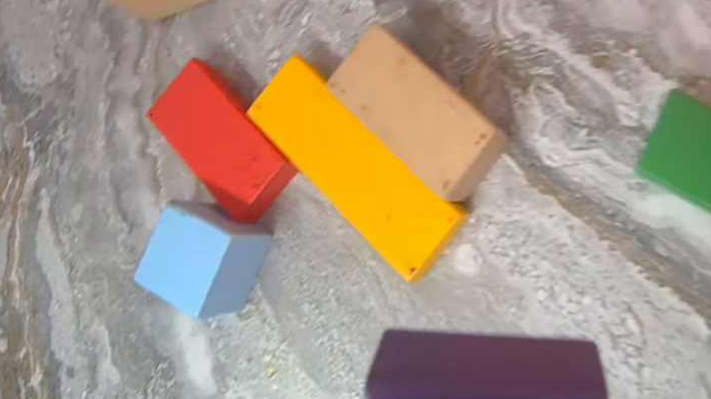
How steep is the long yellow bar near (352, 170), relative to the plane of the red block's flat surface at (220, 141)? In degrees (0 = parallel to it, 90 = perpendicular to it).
1°.

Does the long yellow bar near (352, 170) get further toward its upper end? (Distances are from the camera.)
Yes.

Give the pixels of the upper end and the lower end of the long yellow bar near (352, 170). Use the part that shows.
(267, 83) and (437, 257)

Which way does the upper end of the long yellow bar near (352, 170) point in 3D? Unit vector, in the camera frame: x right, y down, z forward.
(-0.68, -0.66, 0.31)

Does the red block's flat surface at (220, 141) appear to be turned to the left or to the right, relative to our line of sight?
To the left.

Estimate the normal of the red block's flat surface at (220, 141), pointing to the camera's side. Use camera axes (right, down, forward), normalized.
(-0.40, -0.04, -0.91)

